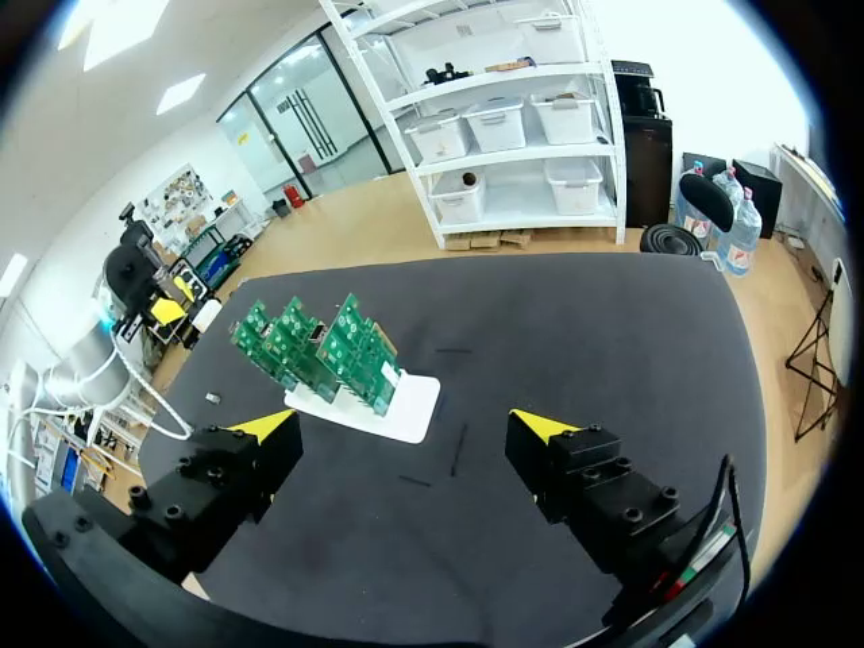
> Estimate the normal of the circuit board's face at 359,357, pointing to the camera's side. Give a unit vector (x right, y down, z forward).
x=0.91, y=0.02, z=-0.41
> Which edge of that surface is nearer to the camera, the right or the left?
Left.
